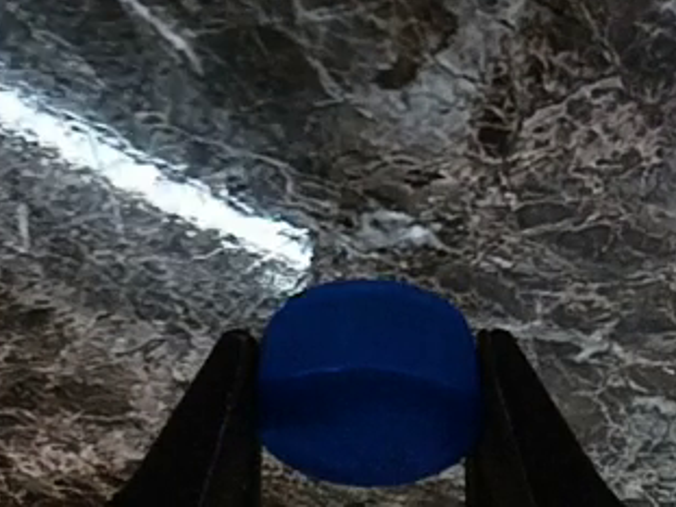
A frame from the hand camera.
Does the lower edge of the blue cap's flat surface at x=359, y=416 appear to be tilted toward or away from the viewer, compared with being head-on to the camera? away
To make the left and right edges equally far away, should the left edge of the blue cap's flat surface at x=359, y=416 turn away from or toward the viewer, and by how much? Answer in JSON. {"turn": "toward", "degrees": 6}
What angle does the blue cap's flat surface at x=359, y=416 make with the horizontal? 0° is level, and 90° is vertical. 6°
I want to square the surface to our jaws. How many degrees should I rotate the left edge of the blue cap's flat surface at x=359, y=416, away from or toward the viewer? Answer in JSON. {"turn": "toward", "degrees": 3}
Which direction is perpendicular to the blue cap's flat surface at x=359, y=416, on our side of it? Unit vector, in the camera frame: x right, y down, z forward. (-0.09, 0.60, -0.80)
